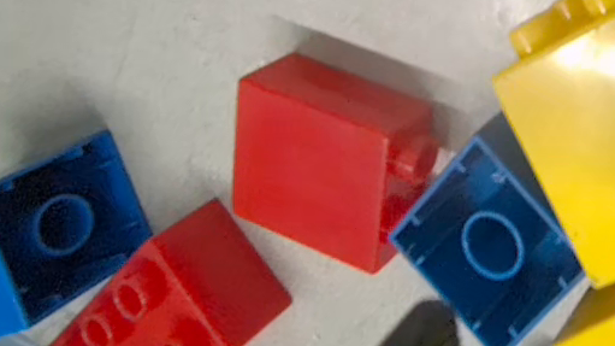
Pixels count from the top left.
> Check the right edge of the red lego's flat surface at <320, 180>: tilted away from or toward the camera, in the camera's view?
Toward.
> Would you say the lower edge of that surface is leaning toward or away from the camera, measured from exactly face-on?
Away.
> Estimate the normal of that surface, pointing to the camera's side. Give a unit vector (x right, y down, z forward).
[-0.64, 0.42, -0.64]
